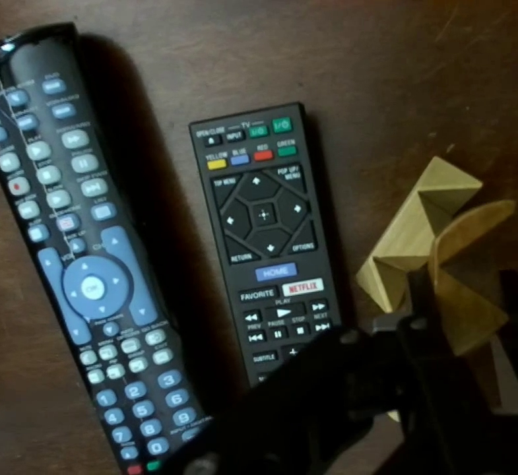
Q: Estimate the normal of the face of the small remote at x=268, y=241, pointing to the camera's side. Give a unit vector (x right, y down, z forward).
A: x=-0.25, y=0.15, z=-0.96
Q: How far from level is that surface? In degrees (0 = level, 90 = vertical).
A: 2 degrees
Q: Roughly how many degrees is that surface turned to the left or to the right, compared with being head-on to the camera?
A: left by 13 degrees
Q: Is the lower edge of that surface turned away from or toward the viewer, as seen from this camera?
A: away
